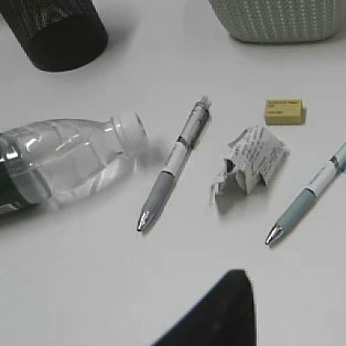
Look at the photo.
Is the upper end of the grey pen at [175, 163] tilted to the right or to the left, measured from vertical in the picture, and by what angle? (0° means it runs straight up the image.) Right by 27°.
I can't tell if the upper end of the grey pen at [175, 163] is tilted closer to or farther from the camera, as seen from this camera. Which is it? Farther.
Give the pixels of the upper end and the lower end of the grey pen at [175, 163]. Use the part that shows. [208, 97] and [140, 231]
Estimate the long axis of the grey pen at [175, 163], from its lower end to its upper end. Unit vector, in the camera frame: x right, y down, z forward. x=0.37, y=-0.76, z=0.53
